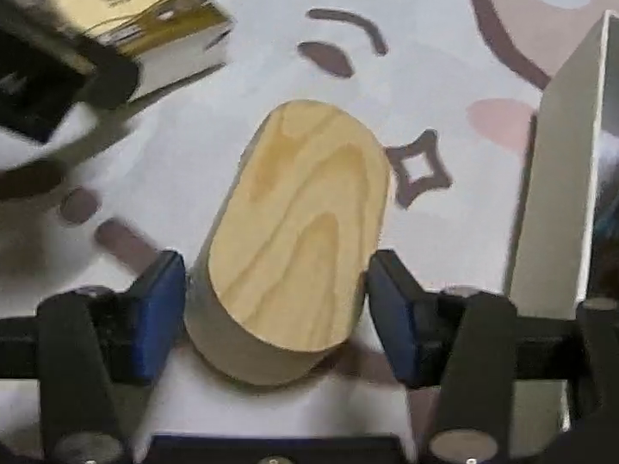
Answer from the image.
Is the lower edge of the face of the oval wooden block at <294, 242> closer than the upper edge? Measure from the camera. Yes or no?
yes

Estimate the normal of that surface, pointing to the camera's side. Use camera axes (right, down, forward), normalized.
(0.22, -0.49, -0.84)

